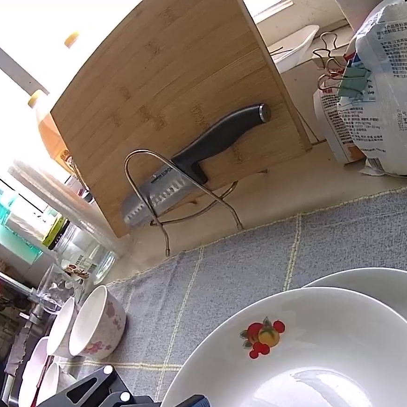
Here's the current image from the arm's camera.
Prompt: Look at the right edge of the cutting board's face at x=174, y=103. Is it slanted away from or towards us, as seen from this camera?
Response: Towards

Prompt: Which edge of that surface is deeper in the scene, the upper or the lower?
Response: Lower

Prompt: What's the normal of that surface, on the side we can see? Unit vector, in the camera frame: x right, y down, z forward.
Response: [-0.57, 0.41, -0.72]

